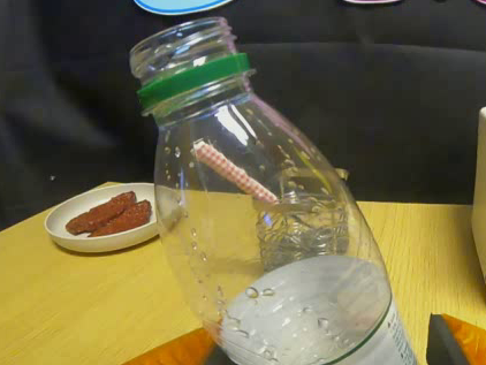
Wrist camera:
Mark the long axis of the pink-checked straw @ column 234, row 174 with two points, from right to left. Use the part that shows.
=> column 276, row 204 and column 193, row 143
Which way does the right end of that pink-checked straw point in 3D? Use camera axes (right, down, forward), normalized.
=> (0.77, 0.63, -0.08)
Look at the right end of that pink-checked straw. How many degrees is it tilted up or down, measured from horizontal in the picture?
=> 36 degrees down
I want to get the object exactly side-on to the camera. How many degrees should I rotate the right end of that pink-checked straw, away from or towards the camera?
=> Turn it 7 degrees away from the camera
